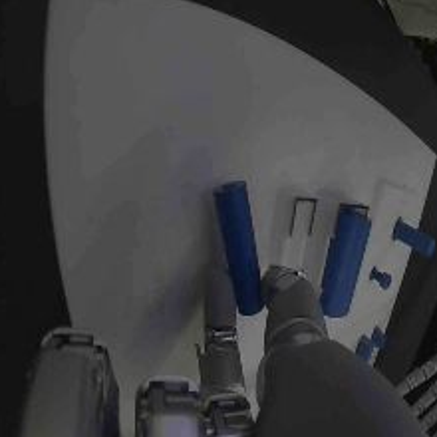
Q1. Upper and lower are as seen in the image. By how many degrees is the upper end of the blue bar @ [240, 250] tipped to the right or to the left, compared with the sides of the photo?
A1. 10° to the left

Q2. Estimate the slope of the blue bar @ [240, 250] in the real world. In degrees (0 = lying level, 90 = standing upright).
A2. 3°

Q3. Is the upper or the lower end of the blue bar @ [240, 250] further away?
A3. the lower end

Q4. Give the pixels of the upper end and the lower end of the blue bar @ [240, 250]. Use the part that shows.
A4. [228, 183] and [251, 315]

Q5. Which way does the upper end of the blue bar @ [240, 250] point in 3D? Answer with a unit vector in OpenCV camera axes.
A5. (-0.23, -0.92, -0.32)

